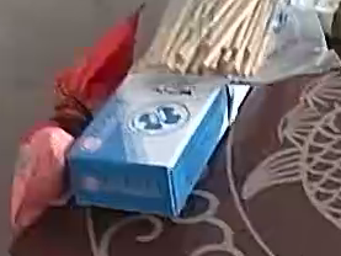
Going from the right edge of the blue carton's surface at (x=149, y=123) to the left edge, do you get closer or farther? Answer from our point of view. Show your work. Normal (right, down, forward): x=-0.09, y=-0.82, z=-0.56
Result: farther
